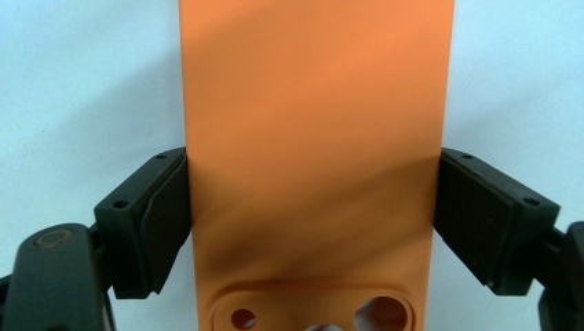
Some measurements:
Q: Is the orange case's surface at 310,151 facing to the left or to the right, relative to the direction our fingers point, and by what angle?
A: 1° right
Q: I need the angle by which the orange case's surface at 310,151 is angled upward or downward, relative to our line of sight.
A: 8° down
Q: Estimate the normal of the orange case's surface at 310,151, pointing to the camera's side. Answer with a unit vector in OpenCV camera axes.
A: x=0.01, y=0.19, z=-0.98
